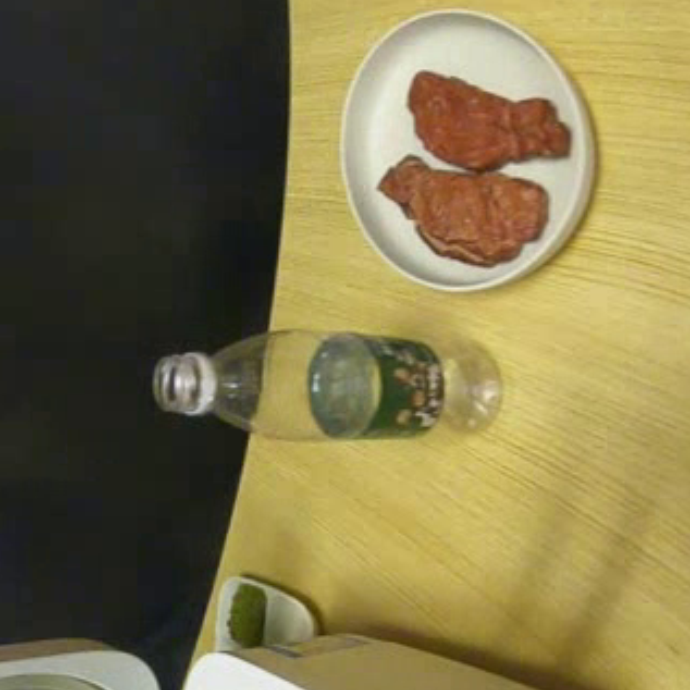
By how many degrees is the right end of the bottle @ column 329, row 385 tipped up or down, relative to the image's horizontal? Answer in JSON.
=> {"direction": "down", "degrees": 2}
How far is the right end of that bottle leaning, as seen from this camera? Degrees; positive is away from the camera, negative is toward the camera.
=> 32
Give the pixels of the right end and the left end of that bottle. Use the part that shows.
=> column 499, row 392 and column 155, row 383
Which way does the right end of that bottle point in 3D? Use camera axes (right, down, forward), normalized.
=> [0.85, 0.03, 0.52]
